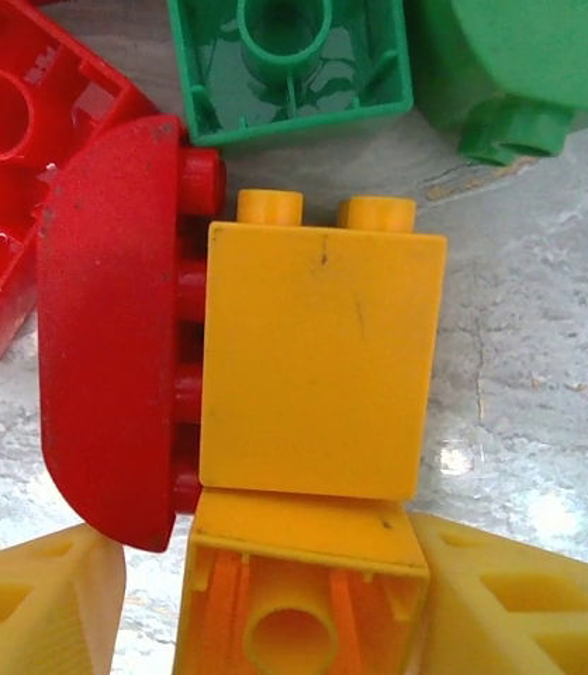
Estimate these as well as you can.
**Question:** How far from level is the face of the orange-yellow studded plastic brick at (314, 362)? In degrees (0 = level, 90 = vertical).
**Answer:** 2 degrees

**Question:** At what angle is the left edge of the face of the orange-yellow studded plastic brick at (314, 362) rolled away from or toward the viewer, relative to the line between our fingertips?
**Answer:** 3 degrees away from the viewer

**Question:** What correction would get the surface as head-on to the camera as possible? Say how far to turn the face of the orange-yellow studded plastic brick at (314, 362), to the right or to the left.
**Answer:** turn it 3 degrees to the left

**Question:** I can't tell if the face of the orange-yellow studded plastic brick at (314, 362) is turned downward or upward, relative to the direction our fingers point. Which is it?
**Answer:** upward

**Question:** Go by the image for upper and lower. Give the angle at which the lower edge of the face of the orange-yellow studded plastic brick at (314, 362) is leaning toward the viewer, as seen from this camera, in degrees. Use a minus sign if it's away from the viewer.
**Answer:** -13

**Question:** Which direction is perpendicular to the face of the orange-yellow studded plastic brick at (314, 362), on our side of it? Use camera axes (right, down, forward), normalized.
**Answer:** [0.02, 0.17, -0.98]

